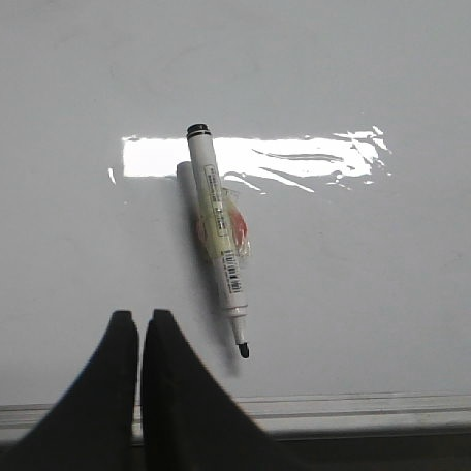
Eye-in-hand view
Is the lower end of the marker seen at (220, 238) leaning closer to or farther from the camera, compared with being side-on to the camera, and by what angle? closer to the camera by 10°
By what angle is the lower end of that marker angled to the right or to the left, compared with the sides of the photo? to the right by 12°
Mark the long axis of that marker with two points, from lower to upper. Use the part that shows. (246, 357) and (195, 124)
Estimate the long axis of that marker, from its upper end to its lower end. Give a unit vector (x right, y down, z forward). x=0.21, y=0.96, z=-0.17
